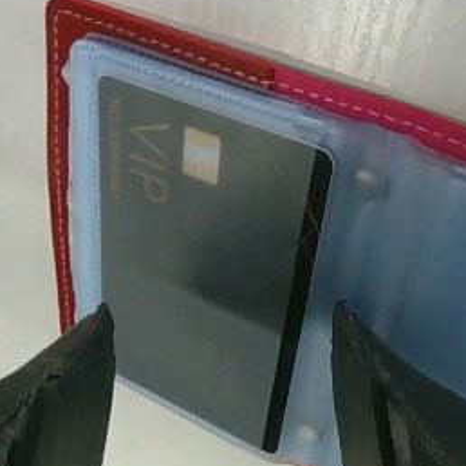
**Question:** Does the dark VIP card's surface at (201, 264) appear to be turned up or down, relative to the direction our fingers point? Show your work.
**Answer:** Normal (right, down, forward): x=-0.51, y=0.45, z=-0.73
Fingers: x=0.01, y=-0.76, z=0.65
Result: up

